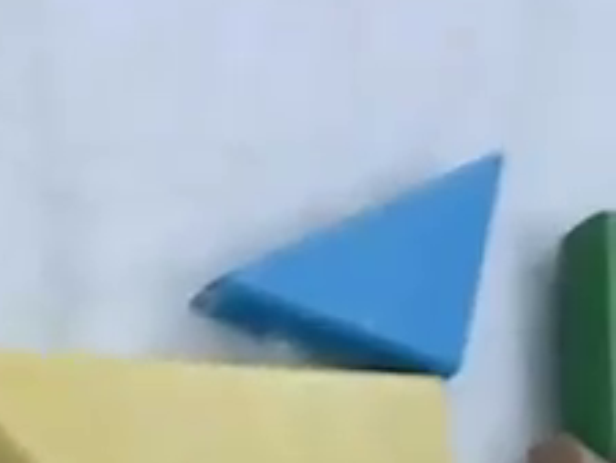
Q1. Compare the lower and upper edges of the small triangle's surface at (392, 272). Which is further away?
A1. Upper

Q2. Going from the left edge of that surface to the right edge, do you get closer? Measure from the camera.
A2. No

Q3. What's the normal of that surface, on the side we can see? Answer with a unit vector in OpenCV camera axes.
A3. [0.43, -0.51, -0.74]

